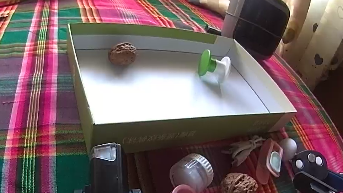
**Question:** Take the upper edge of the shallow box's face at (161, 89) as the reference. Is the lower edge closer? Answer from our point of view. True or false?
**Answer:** true

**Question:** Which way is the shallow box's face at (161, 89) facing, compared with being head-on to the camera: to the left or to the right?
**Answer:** to the right

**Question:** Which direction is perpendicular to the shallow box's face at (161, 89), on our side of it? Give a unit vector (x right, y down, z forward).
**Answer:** x=0.34, y=-0.71, z=-0.61

